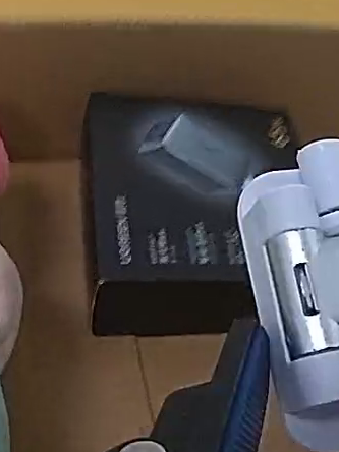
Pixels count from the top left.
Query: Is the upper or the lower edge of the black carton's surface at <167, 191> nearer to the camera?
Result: Lower
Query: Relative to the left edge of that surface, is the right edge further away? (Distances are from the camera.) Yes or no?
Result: Yes
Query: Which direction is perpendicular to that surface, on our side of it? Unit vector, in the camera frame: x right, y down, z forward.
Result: x=0.20, y=-0.57, z=-0.80
